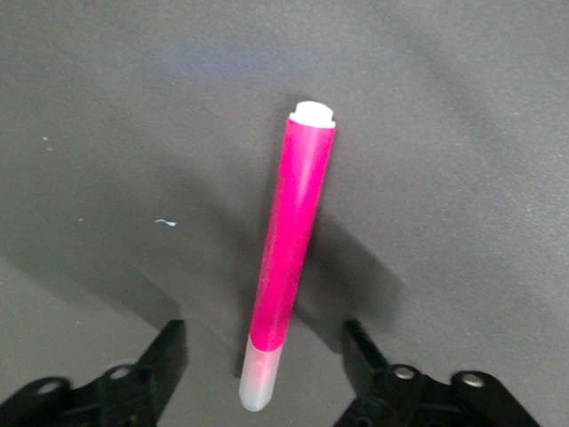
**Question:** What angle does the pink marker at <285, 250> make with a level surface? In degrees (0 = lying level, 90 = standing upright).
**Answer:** 1°

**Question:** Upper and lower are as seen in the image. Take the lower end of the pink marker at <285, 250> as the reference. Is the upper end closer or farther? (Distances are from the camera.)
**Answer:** closer

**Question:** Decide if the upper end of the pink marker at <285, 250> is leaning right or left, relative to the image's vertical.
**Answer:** right

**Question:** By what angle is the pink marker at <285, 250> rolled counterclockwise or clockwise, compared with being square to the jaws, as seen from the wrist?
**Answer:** clockwise by 12°

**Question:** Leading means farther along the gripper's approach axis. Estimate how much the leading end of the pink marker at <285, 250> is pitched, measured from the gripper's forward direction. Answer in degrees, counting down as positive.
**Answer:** 72

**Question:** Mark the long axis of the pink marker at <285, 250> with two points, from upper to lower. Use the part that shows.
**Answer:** <315, 102> and <252, 410>

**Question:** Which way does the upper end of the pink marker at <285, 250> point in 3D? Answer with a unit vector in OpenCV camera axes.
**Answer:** (0.18, -0.91, -0.38)

